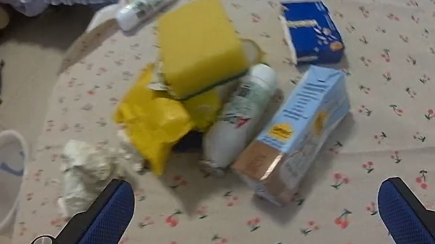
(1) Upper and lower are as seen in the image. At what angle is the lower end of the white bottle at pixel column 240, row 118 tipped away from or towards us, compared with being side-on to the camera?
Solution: 21° towards us
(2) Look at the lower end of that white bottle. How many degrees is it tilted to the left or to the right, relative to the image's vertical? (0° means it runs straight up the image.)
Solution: 32° to the left
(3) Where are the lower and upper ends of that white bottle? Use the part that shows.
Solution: column 208, row 168 and column 272, row 67
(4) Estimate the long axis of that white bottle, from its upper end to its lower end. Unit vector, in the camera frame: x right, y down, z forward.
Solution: x=-0.53, y=0.79, z=-0.30
